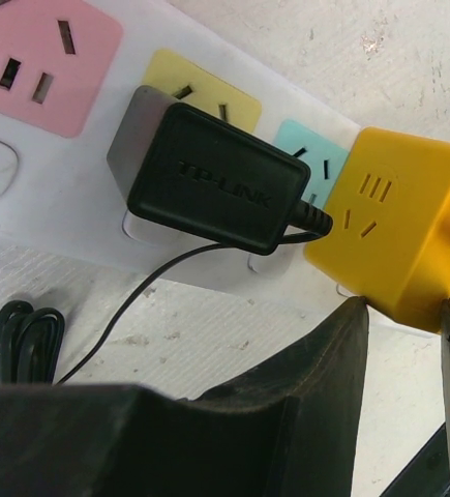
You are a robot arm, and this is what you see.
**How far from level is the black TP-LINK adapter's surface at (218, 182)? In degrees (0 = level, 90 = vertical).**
6°.

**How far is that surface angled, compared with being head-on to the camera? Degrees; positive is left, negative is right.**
-11

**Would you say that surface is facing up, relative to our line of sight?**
Nope.

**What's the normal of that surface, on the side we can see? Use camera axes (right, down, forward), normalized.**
x=0.20, y=0.31, z=-0.93

